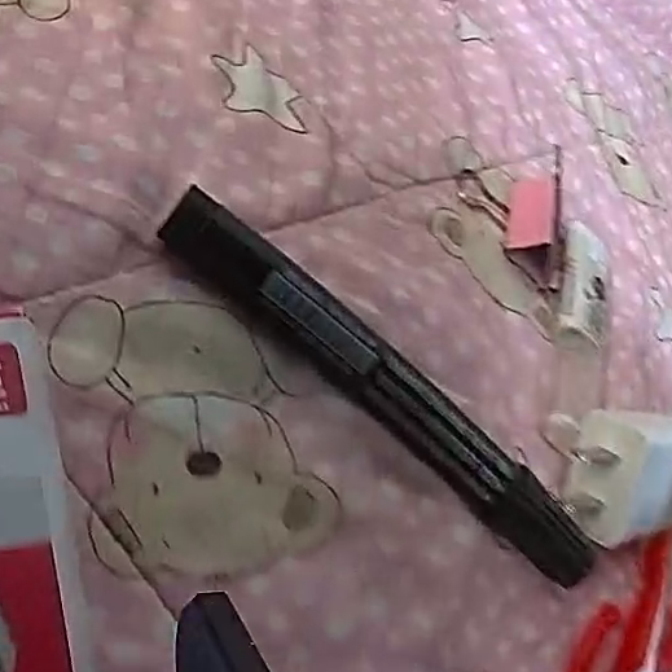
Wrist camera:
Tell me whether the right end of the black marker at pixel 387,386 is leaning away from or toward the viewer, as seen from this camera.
away
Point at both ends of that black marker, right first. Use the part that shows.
585,577 and 172,211
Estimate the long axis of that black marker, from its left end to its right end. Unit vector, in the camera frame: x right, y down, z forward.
[0.75, 0.61, 0.26]
